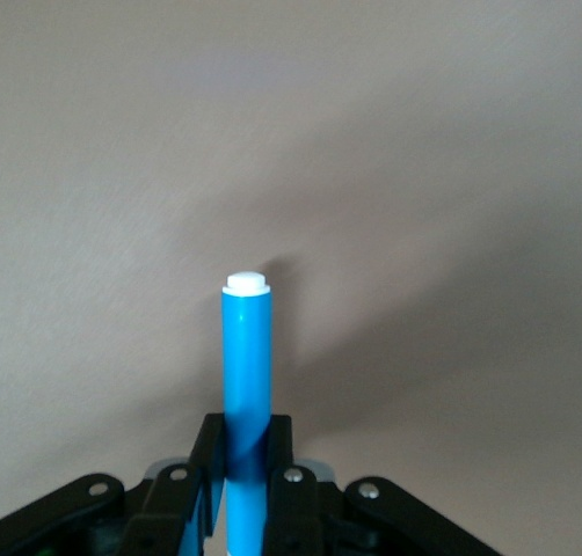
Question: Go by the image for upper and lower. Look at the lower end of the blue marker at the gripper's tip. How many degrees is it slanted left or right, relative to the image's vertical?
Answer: 0°

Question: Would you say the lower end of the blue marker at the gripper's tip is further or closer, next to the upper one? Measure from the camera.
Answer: further

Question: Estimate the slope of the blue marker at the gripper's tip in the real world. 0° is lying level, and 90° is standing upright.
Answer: 1°

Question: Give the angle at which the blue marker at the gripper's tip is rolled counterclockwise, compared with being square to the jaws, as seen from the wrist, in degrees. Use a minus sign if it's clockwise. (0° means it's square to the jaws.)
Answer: -2

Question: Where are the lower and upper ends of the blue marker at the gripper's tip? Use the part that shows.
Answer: (x=246, y=555) and (x=247, y=272)

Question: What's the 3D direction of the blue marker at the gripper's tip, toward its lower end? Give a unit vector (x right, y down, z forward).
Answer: [-0.02, 0.99, 0.17]

